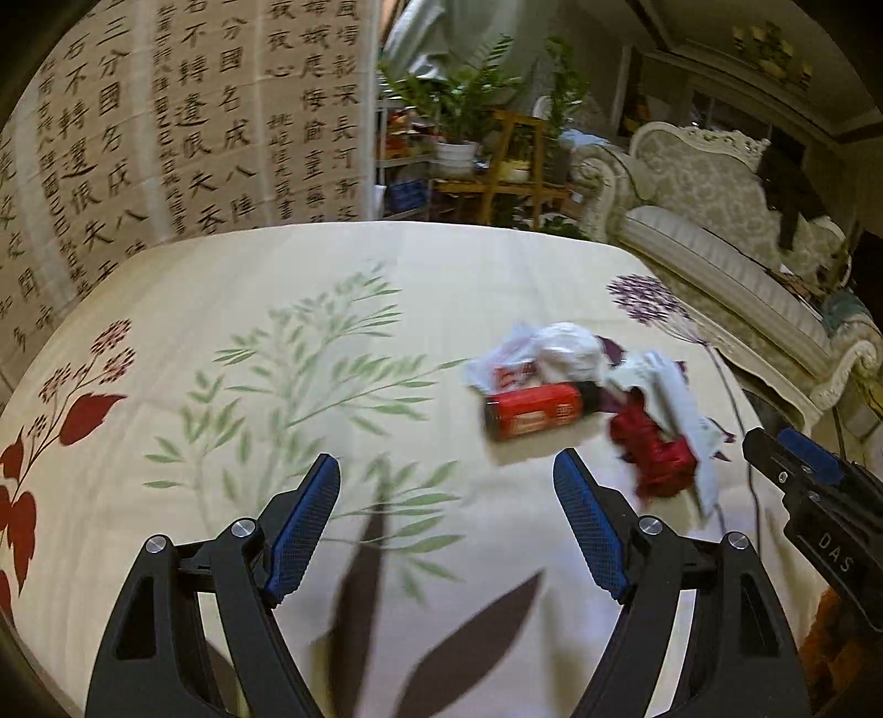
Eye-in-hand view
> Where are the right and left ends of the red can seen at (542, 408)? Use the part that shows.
(600, 394) and (484, 421)
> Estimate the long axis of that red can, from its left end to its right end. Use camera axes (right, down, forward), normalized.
[0.95, -0.13, 0.27]
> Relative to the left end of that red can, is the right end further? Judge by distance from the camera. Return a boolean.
True
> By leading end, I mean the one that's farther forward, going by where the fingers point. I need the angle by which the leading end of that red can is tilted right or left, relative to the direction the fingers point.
Right by 73°.
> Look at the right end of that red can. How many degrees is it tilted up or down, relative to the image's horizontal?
Up by 13°.
